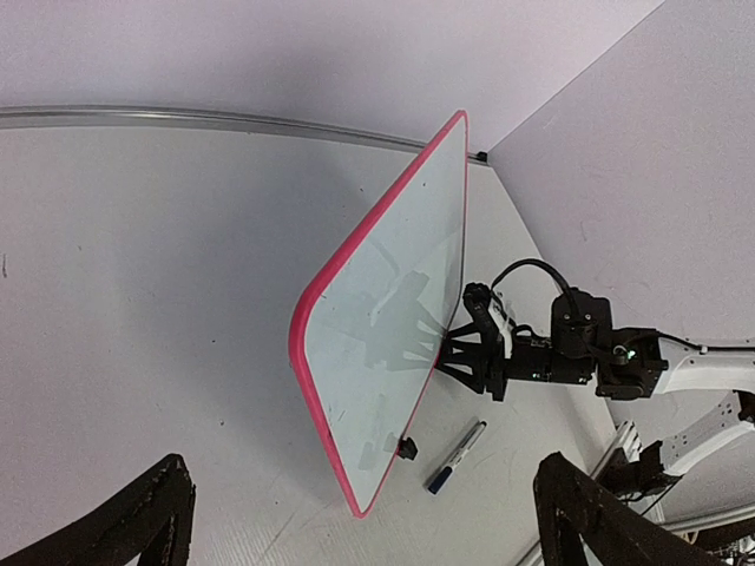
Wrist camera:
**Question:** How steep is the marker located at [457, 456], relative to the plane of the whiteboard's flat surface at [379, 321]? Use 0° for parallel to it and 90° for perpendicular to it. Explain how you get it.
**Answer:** Ends: lower [429, 491]; upper [483, 421]
Axis, upper to lower (right, down, forward): [-0.60, 0.31, -0.74]
Other normal: [0.92, 0.19, -0.35]
Result: 13°

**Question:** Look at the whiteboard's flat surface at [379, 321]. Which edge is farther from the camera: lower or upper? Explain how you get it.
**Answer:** Normal (right, down, forward): [0.92, 0.19, -0.35]
Result: The lower edge

